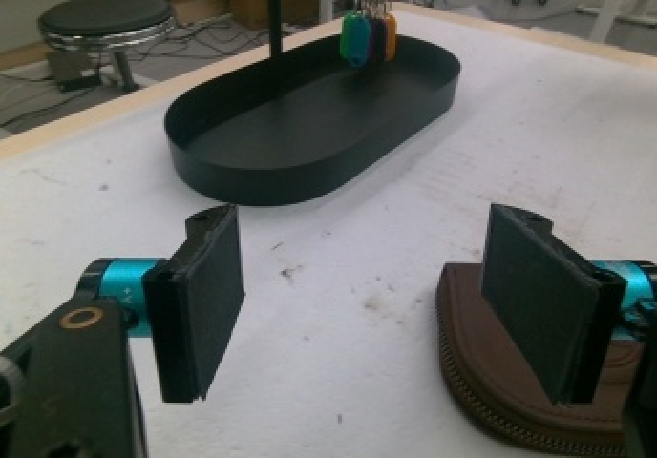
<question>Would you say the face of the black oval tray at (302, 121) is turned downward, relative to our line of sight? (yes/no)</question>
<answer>no</answer>
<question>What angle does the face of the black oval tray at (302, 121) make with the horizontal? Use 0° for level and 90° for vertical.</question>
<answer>1 degree</answer>
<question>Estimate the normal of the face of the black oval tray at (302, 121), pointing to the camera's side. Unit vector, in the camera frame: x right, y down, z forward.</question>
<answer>(0.02, -0.73, -0.68)</answer>
